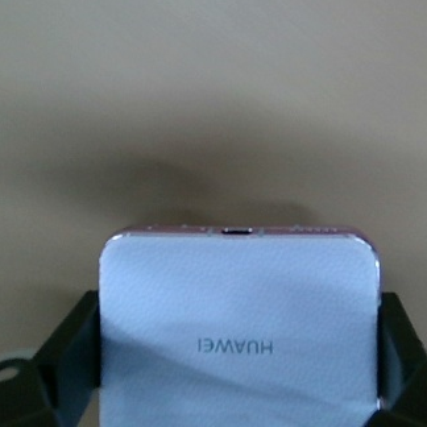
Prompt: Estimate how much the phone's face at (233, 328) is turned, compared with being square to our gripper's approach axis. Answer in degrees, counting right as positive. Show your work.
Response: Normal (right, down, forward): (-0.13, 0.10, -0.99)
Fingers: (0.11, -0.27, 0.96)
Result: -1

